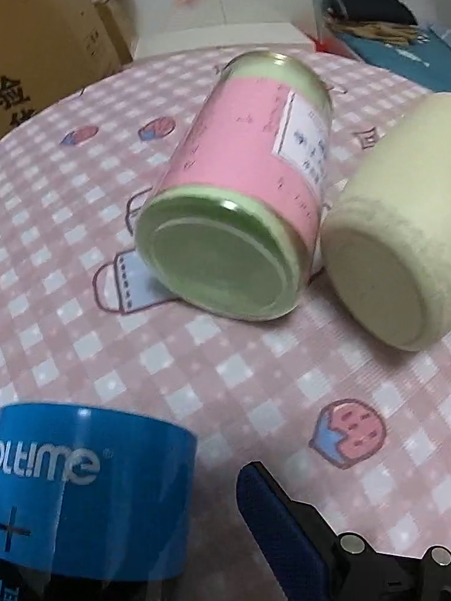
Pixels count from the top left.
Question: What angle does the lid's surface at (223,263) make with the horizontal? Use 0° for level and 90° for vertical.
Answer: 87°

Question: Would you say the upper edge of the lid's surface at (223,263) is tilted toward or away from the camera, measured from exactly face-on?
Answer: toward the camera

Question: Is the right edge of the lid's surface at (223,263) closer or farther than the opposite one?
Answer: closer

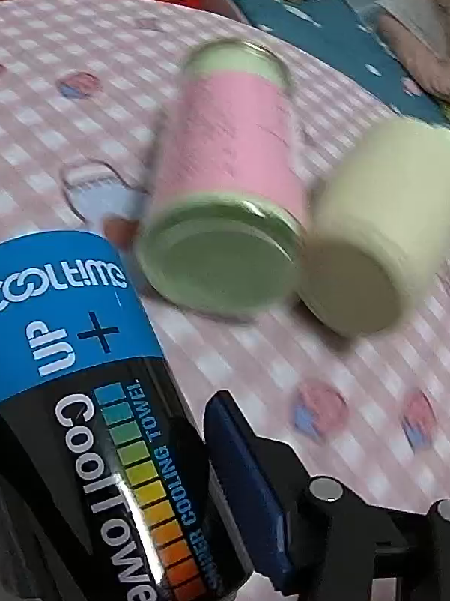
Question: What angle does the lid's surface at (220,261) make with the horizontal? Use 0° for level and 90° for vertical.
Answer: 88°

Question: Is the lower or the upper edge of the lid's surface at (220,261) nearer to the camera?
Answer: the upper edge

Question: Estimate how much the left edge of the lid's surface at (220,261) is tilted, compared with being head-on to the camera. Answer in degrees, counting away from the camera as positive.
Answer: 6

